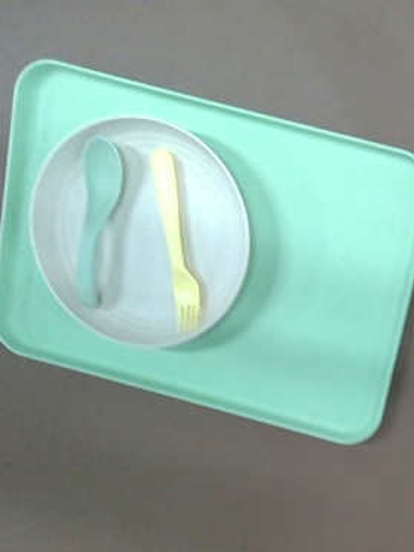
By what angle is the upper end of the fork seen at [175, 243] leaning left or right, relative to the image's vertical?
11° left
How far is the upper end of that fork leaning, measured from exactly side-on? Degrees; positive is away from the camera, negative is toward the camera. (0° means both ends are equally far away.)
8
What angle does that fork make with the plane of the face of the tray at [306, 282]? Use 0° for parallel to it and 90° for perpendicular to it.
1°
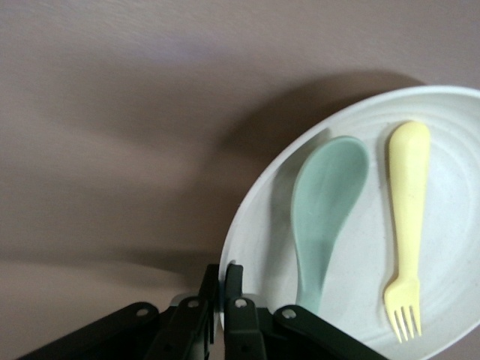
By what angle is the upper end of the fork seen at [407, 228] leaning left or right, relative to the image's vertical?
2° right
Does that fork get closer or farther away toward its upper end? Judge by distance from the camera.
closer
